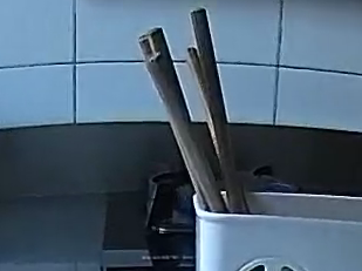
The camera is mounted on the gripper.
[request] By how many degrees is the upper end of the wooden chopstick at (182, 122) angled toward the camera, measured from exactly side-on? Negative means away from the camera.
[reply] 23
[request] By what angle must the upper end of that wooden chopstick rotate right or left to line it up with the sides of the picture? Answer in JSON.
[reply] {"turn": "right", "degrees": 21}
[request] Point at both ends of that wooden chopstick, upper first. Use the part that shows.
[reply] (146, 32) and (216, 213)
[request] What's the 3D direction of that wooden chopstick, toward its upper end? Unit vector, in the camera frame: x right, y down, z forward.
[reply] [-0.32, -0.86, -0.40]
